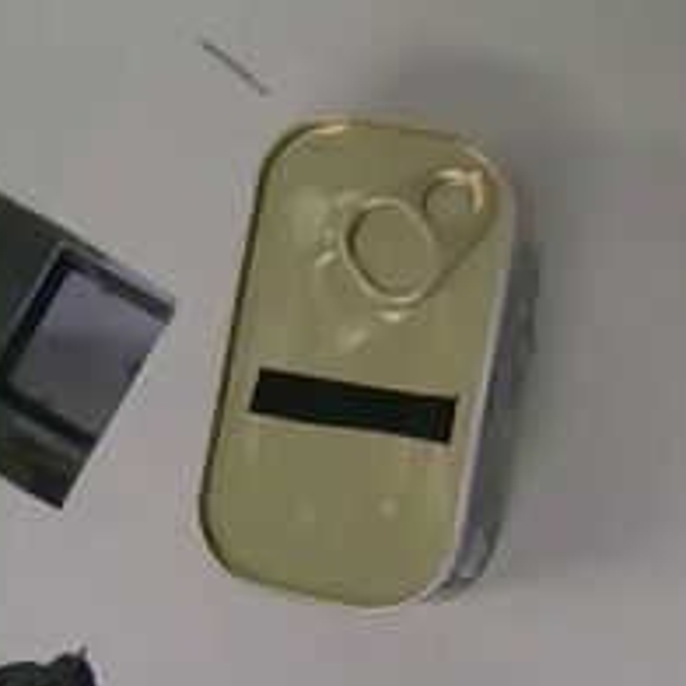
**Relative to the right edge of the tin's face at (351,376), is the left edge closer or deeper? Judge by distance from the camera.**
deeper

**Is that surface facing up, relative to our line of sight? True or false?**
true

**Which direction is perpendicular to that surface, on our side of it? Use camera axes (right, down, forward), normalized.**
x=-0.28, y=-0.24, z=-0.93

